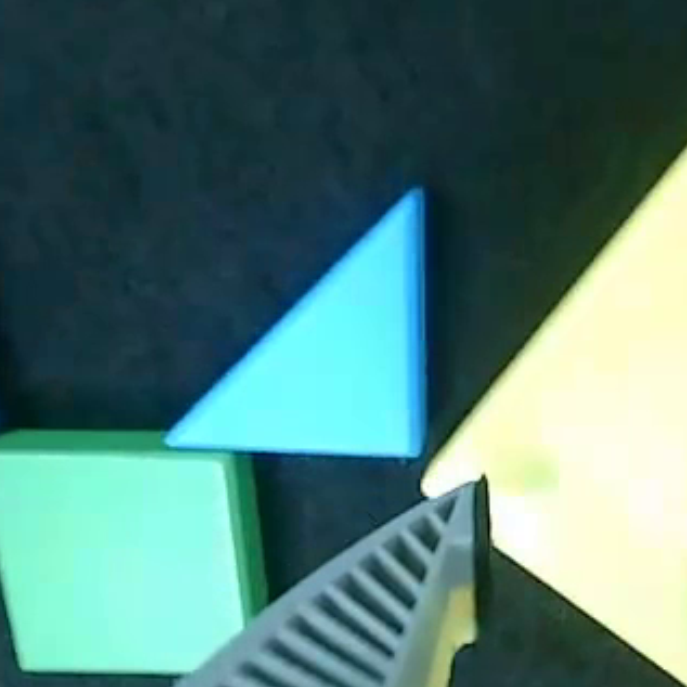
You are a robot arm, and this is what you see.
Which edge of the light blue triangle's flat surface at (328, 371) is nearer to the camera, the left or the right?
The right edge
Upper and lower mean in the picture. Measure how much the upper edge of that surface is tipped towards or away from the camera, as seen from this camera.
Towards the camera by 19°
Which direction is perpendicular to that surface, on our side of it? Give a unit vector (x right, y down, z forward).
x=-0.27, y=0.28, z=-0.92
